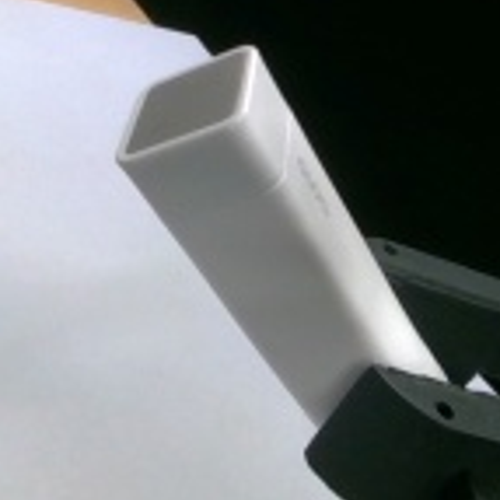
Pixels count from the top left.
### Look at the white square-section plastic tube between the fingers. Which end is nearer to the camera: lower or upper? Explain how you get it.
Ends: lower (x=388, y=415); upper (x=163, y=77)
Axis, upper to lower (right, down, forward): [0.48, 0.70, 0.52]
Result: Upper

